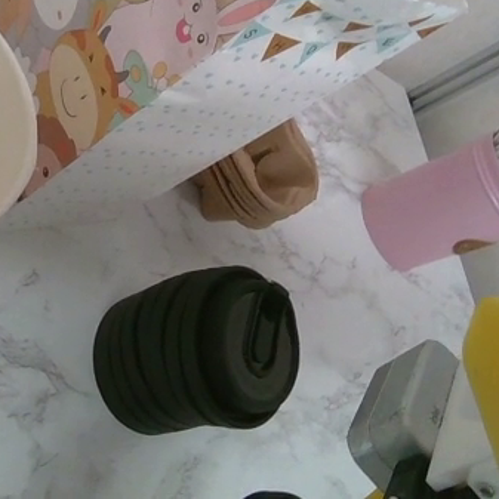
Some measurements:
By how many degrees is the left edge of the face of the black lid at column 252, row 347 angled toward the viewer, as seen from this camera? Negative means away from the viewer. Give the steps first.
Normal (right, down, forward): x=0.76, y=-0.16, z=-0.63
Result: 50
